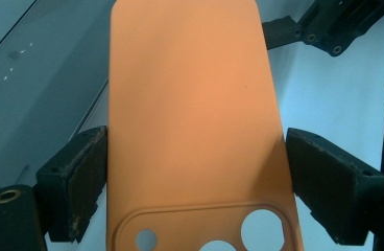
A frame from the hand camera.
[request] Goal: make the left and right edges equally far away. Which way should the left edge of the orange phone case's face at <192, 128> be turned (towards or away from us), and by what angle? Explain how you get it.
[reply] Normal (right, down, forward): x=0.05, y=-0.28, z=-0.96
Result: Turn it 3° away from us
